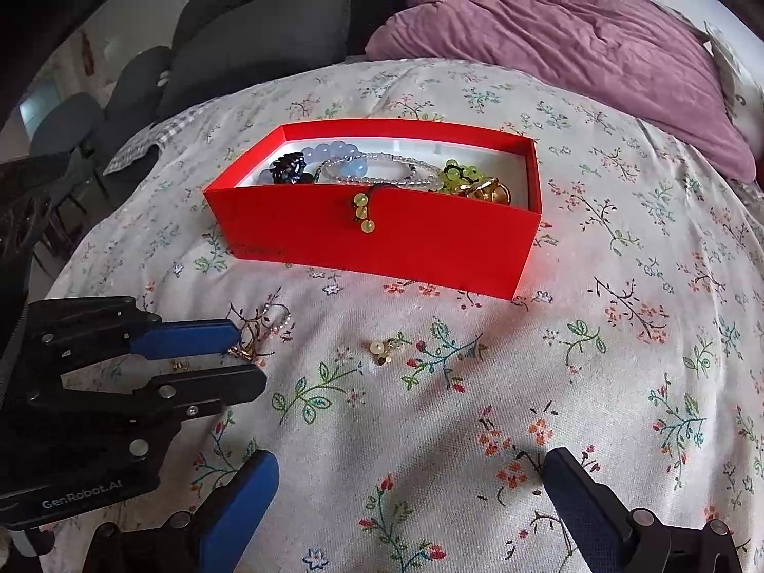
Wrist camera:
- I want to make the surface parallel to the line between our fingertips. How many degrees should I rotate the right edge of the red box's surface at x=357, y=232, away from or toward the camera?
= turn it 14° away from the camera
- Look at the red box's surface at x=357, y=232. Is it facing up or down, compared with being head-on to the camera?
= down
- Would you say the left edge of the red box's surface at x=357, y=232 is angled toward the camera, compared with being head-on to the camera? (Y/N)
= N
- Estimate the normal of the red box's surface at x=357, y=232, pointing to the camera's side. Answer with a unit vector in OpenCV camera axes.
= (-0.30, 0.72, -0.62)
